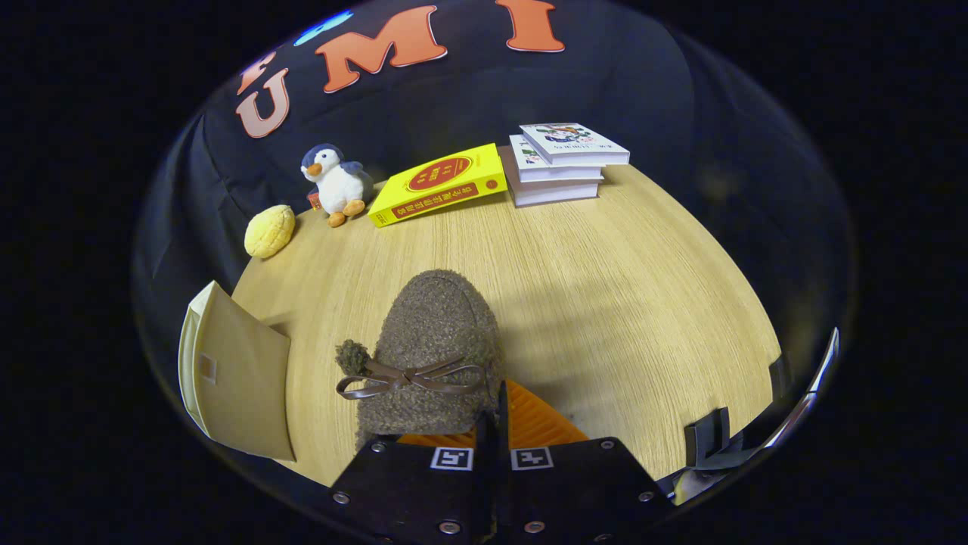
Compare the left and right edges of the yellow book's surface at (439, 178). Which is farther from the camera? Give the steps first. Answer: Normal (right, down, forward): (-0.29, -0.57, -0.76)
Result: the left edge
